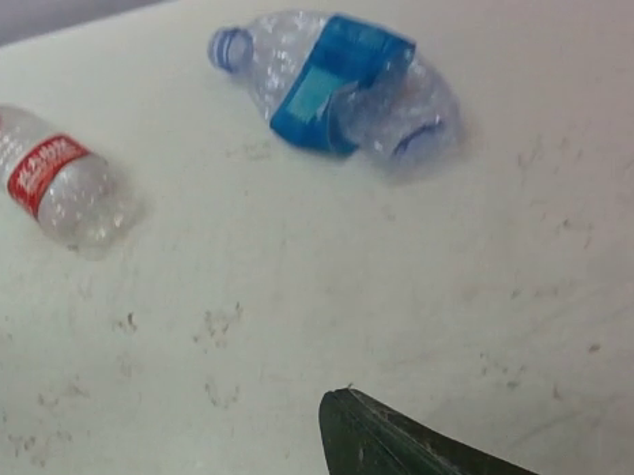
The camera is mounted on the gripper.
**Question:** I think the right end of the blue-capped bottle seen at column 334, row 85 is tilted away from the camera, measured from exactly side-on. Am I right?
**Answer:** No

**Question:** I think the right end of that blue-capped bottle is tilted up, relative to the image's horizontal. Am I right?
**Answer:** No

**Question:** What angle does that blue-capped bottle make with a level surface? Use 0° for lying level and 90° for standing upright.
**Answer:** 0°

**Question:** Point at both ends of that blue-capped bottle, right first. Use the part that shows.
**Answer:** column 458, row 140 and column 214, row 31

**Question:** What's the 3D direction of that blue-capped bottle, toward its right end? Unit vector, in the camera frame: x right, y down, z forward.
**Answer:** [0.70, 0.49, -0.52]

